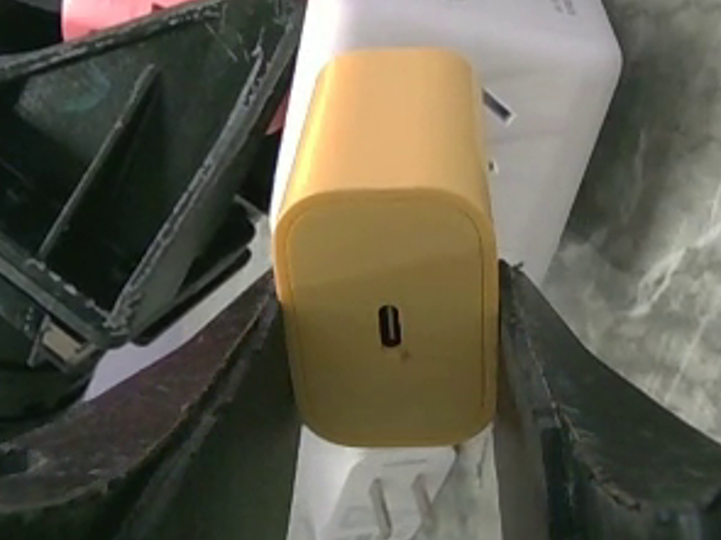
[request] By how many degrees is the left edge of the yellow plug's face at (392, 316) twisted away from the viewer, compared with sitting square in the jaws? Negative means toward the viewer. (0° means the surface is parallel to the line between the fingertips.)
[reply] 0
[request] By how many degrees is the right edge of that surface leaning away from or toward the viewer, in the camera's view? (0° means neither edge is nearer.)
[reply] toward by 3 deg
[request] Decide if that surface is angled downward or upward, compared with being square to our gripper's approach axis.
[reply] up
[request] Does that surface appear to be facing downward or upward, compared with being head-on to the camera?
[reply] down
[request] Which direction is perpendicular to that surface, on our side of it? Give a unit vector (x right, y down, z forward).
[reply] (-0.07, 0.58, -0.81)
